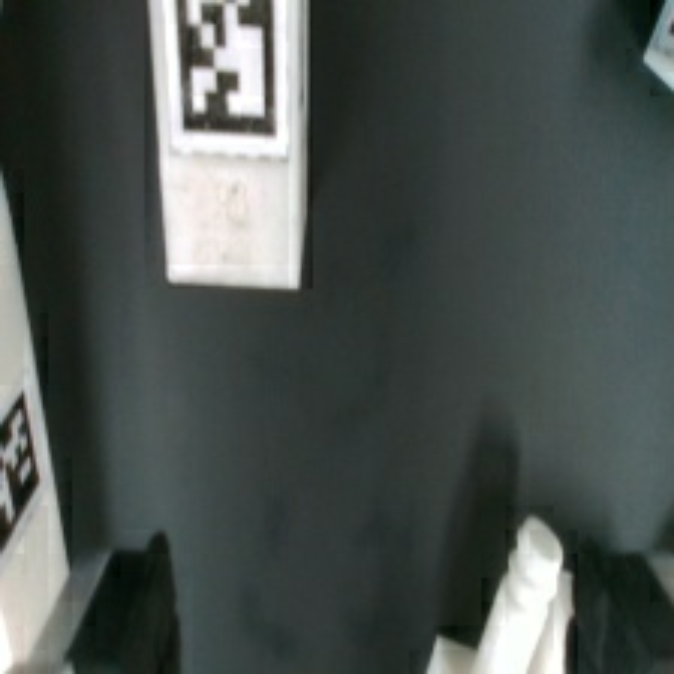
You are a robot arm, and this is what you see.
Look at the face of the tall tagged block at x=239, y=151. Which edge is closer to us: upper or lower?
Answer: upper
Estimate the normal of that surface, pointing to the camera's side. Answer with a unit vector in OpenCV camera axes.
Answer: (0.00, 0.44, -0.90)
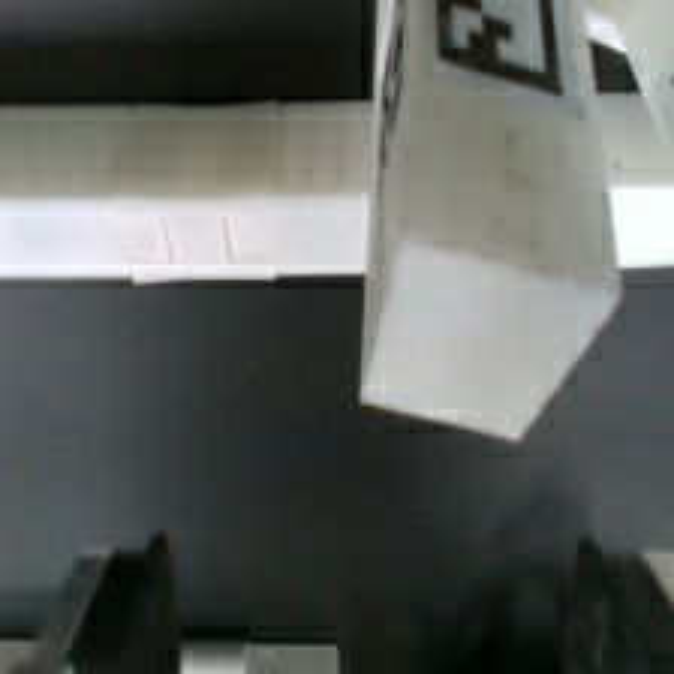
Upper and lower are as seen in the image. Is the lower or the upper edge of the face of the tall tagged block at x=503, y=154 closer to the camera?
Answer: lower
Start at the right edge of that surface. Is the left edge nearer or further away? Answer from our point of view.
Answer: nearer
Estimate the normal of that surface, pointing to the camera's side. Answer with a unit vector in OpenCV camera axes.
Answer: (0.10, -0.46, -0.88)
